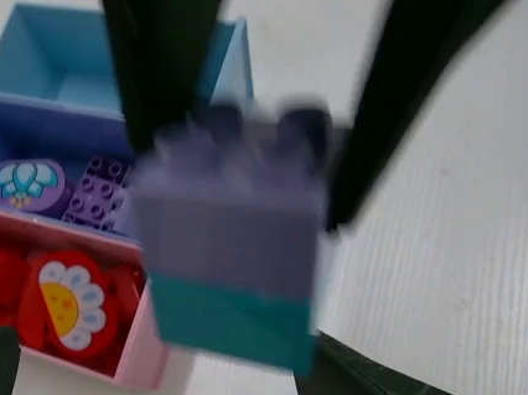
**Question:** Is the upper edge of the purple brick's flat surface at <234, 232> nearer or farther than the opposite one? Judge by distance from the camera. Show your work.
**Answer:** Normal (right, down, forward): (-0.19, 0.50, -0.84)
Result: Nearer

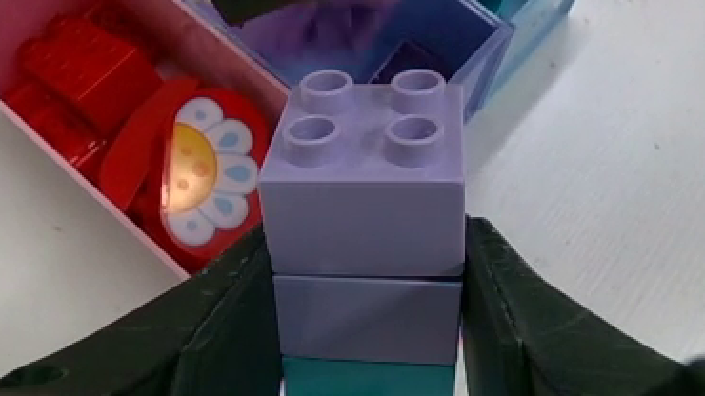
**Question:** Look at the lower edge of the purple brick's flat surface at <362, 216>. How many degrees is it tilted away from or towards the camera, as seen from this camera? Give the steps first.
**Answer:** Normal (right, down, forward): (-0.10, 0.58, -0.81)
Result: 37° away

